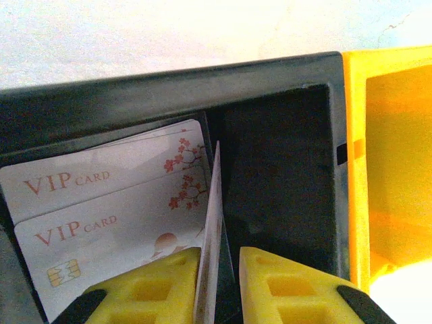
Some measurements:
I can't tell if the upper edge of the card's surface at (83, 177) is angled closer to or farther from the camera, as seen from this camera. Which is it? Closer to the camera.
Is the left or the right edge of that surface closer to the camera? The left edge.
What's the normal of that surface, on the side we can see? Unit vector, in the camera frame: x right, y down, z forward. x=0.56, y=0.18, z=-0.81
